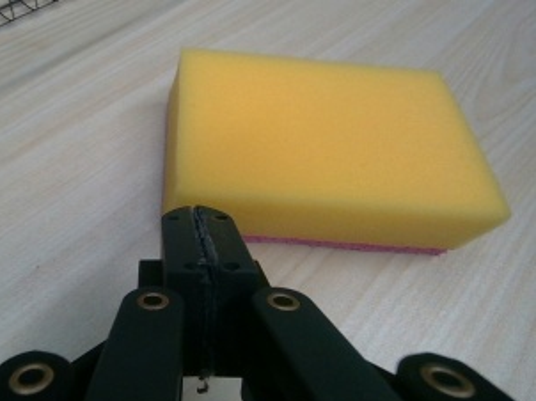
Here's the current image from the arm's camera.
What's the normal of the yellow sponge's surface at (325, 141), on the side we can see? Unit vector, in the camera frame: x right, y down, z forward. [0.31, -0.50, -0.81]
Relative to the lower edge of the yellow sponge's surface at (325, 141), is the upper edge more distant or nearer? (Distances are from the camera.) More distant
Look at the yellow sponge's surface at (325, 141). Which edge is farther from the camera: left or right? Right
